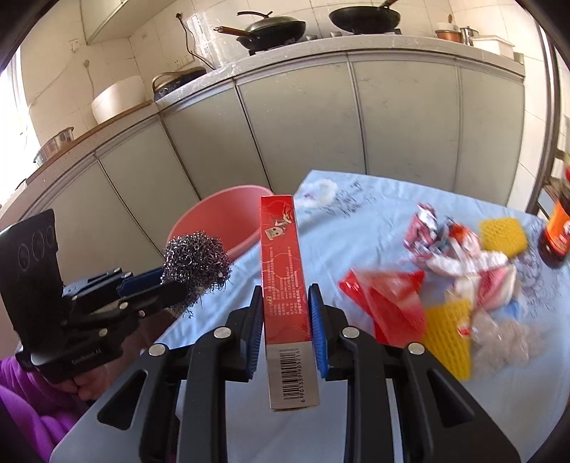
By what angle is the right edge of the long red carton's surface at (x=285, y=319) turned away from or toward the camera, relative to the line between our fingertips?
away from the camera by 1 degree
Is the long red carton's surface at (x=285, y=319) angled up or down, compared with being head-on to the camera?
up
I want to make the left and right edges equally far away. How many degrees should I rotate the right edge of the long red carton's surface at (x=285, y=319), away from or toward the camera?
turn it toward the camera by 1 degree
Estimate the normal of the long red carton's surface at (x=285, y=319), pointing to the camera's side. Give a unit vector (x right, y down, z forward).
x=0.01, y=-0.62, z=-0.78
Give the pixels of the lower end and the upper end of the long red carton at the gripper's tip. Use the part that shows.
(x=297, y=408) and (x=273, y=195)
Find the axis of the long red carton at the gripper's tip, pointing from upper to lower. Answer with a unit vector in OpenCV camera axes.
x=0.10, y=0.79, z=-0.61
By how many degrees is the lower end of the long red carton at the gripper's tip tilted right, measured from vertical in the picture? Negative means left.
6
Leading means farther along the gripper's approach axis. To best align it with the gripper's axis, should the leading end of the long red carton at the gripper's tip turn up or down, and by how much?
turn it down by 38 degrees
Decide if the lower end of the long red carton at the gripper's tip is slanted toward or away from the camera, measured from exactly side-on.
toward the camera
